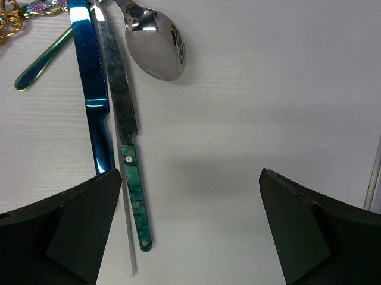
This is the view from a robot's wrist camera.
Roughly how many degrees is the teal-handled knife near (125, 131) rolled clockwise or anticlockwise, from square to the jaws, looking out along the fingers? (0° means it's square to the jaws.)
Anticlockwise by 6°.
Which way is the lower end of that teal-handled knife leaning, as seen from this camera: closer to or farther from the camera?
Farther from the camera.
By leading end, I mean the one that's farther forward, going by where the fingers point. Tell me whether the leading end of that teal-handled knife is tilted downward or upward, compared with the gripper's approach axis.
Upward.
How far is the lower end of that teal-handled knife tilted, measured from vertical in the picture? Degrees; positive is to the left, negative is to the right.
-10
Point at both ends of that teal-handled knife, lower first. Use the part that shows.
(146, 251) and (103, 0)
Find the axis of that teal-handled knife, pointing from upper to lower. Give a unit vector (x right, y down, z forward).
x=0.09, y=0.96, z=0.27
